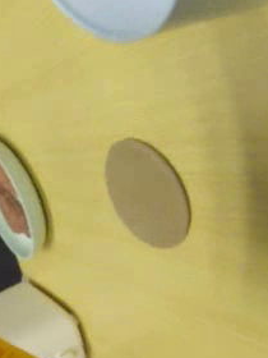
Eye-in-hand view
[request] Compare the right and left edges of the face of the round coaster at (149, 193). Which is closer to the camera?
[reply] Right.
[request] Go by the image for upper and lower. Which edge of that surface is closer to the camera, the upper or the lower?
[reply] Upper.
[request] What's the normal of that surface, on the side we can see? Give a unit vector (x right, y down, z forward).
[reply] x=-0.75, y=0.37, z=-0.55
